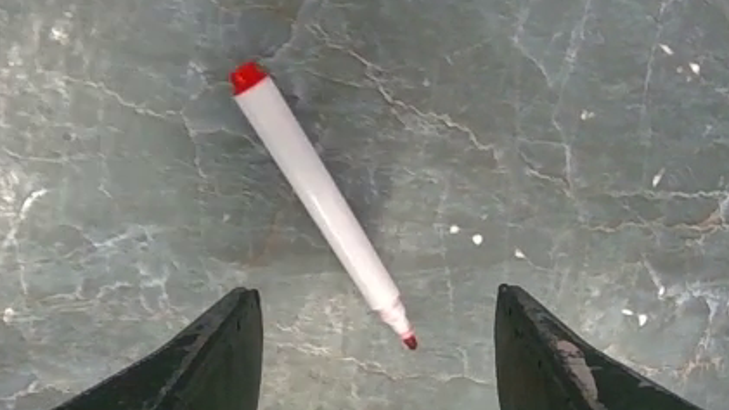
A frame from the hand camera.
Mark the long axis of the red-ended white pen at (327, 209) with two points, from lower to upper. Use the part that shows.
(415, 347) and (238, 67)
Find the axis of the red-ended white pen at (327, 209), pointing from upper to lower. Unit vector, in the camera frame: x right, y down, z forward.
[0.49, 0.81, 0.32]
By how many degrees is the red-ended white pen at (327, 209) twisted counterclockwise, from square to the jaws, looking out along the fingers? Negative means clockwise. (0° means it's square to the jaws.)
32
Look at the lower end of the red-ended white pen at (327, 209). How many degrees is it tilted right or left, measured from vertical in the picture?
32° right.
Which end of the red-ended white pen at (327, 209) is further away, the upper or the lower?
Lower.
